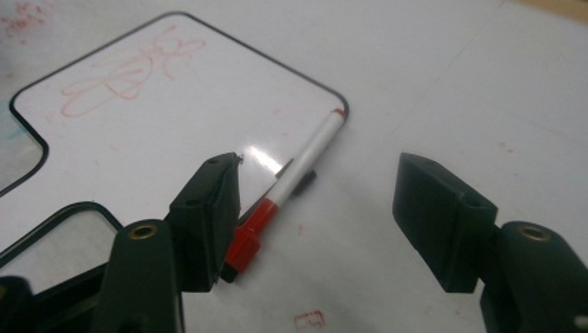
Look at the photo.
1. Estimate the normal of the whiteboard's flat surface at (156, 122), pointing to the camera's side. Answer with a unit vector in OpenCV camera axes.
[-0.01, -0.55, -0.83]
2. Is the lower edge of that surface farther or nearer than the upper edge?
nearer
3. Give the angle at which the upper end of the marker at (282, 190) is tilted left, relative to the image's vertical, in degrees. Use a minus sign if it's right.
-37
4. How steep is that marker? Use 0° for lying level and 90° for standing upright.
1°
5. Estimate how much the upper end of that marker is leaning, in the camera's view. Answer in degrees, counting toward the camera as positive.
-26
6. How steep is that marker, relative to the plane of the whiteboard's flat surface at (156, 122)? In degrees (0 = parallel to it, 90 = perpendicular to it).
1°
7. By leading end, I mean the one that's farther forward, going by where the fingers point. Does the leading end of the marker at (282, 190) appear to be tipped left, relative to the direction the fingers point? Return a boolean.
false
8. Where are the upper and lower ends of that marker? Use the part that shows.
(342, 109) and (219, 276)
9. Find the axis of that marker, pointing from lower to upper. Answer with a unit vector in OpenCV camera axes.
[0.53, -0.70, 0.48]
